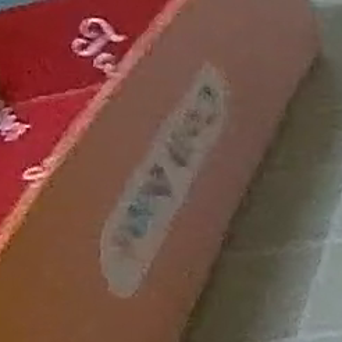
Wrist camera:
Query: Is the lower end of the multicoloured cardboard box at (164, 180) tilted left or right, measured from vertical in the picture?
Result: left
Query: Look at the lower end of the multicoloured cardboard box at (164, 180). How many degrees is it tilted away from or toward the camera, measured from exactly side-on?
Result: toward by 47 degrees
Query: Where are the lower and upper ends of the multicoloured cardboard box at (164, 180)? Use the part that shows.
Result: (107, 290) and (226, 74)
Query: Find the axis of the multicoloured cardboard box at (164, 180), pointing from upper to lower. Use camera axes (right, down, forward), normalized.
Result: [-0.37, 0.58, -0.73]
